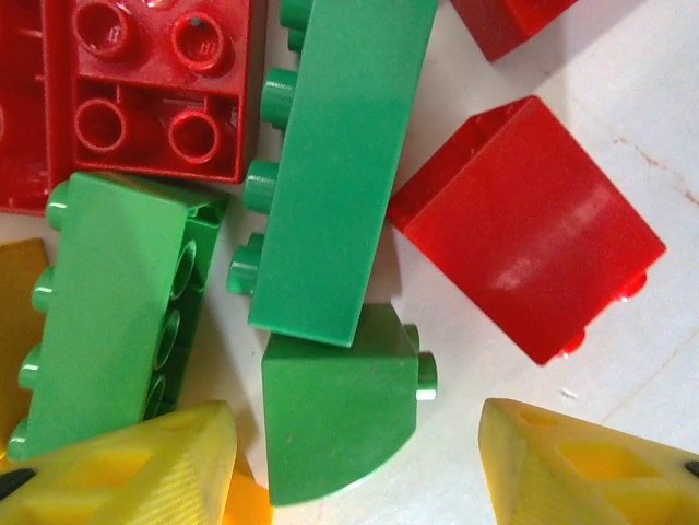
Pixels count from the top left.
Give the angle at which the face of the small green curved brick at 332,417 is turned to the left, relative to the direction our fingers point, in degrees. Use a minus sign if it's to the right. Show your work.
Normal (right, down, forward): [0.07, 0.22, -0.97]
Fingers: [0.01, -0.43, 0.90]
Result: -5
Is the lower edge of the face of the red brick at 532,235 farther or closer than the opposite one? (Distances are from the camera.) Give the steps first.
Normal (right, down, forward): [0.03, 0.22, -0.97]
Result: Farther.
